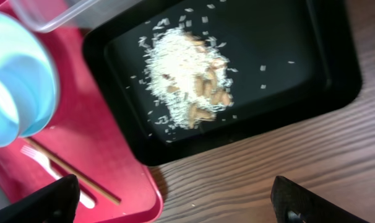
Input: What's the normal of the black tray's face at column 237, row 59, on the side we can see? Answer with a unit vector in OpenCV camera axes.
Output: (-0.12, 0.30, -0.95)
